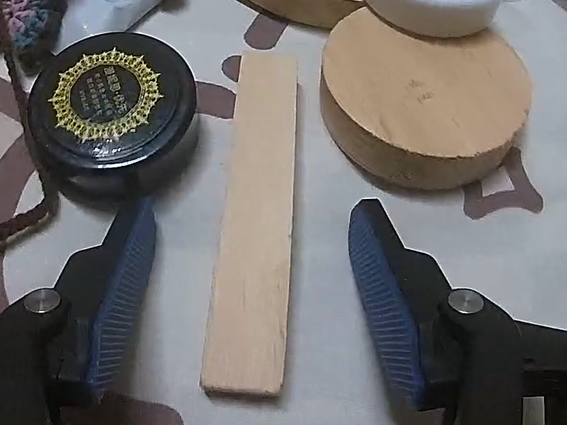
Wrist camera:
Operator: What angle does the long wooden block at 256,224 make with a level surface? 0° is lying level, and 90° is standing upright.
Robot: 2 degrees
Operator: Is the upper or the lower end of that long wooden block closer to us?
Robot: lower
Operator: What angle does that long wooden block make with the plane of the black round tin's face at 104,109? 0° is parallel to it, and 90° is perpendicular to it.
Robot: 2 degrees
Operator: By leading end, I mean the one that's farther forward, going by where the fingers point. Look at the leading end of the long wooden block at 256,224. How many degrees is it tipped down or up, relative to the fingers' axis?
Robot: up by 35 degrees
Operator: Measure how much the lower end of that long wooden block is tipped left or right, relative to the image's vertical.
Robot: left by 4 degrees
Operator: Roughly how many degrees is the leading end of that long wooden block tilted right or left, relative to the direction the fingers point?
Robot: right by 5 degrees
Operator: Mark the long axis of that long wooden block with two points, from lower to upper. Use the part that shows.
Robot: 243,394 and 268,52
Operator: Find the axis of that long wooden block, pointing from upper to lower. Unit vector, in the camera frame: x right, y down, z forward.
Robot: (-0.03, 0.90, -0.43)
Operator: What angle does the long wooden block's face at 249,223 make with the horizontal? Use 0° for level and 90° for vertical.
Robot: 3 degrees
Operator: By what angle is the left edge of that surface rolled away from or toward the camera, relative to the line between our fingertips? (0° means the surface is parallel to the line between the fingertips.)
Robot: away by 1 degree
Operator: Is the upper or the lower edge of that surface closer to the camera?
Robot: lower
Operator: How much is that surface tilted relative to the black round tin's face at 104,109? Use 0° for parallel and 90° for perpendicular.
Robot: 5 degrees
